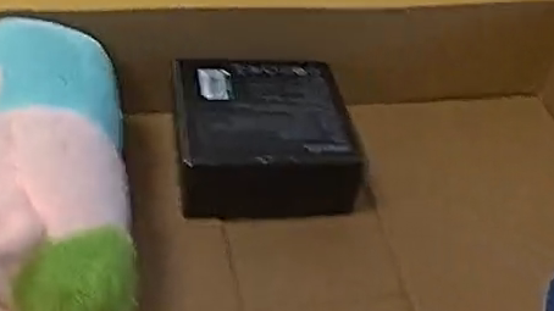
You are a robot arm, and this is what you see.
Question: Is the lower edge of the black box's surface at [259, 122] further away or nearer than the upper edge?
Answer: nearer

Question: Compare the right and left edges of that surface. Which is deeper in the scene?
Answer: the right edge

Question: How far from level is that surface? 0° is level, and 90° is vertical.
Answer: 3 degrees

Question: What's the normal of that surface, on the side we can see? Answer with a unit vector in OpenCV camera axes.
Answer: (0.14, -0.74, -0.66)

